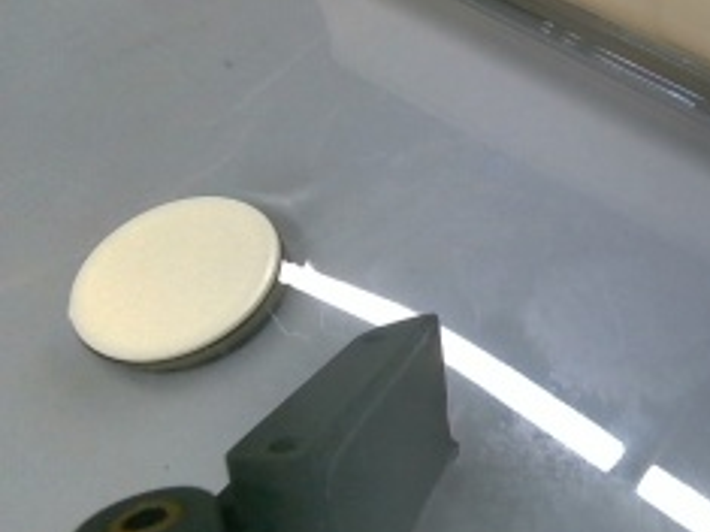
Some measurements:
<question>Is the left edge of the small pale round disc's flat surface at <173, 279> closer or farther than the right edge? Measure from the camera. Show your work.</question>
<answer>Normal (right, down, forward): [-0.28, -0.55, -0.79]
Result: farther</answer>
